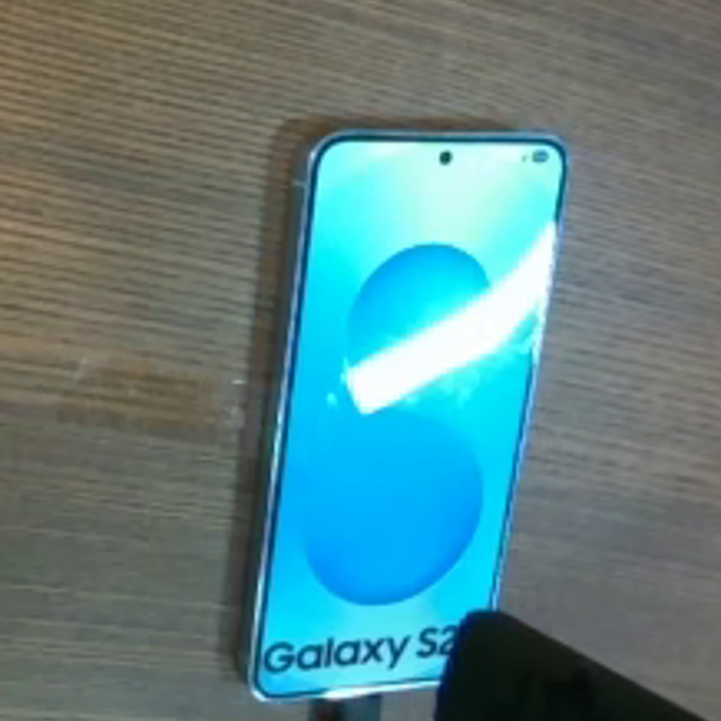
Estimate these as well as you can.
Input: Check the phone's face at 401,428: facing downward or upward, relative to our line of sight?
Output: downward
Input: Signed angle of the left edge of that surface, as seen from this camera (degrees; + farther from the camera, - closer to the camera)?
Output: -36
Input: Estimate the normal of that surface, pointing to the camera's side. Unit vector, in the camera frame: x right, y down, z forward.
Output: [0.53, 0.28, -0.80]
